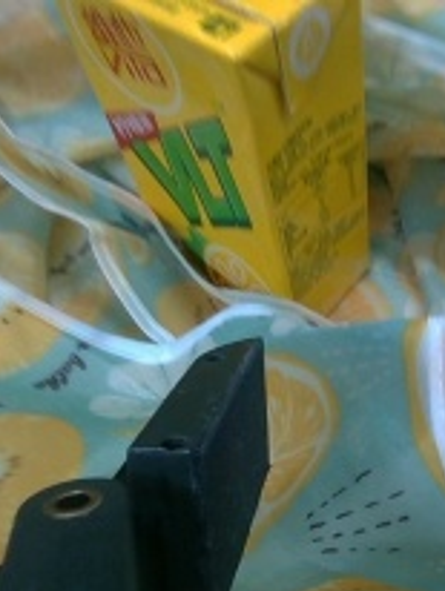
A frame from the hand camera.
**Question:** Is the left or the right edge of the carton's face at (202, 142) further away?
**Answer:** left

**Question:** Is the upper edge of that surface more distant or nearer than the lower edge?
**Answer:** nearer

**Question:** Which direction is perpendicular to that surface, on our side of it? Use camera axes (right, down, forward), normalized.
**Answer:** [-0.65, 0.66, -0.38]

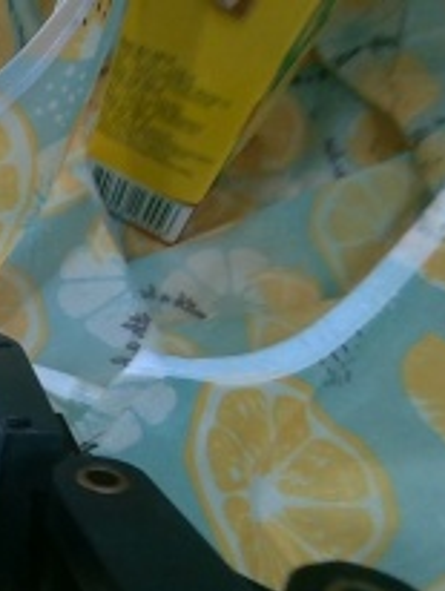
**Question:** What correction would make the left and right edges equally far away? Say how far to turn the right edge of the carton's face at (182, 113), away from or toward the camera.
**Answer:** turn it 22° away from the camera

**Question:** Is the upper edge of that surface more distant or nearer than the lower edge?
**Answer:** nearer

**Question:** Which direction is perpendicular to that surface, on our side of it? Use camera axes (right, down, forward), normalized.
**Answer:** [-0.31, 0.71, -0.64]

